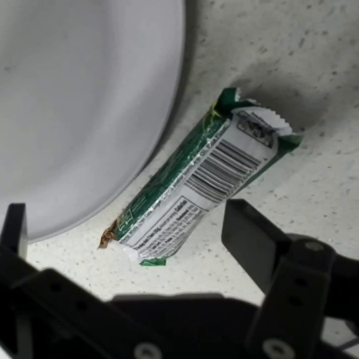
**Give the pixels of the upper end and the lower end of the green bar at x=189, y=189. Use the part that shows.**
x=265, y=105 and x=121, y=264

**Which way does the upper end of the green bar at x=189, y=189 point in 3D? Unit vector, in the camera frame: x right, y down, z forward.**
(0.59, -0.72, -0.38)

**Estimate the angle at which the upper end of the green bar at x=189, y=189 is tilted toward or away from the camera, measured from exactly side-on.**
toward the camera by 24 degrees

